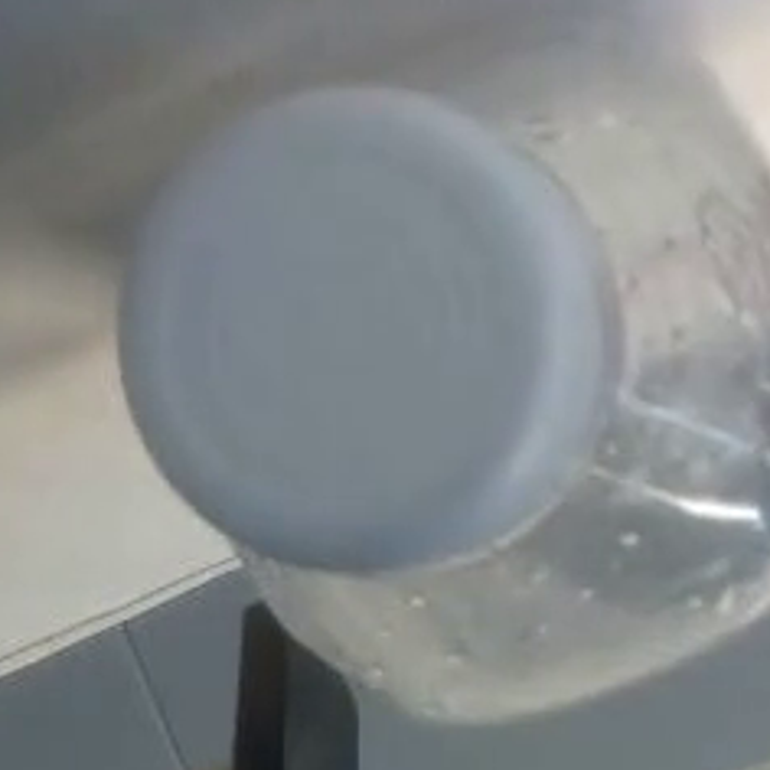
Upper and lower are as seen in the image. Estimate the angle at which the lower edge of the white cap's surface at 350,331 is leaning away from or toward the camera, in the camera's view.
Toward the camera by 5°
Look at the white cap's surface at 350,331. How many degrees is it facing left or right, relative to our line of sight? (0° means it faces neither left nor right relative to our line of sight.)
Left by 11°
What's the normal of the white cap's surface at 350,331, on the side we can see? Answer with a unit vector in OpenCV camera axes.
x=-0.17, y=-0.07, z=-0.98
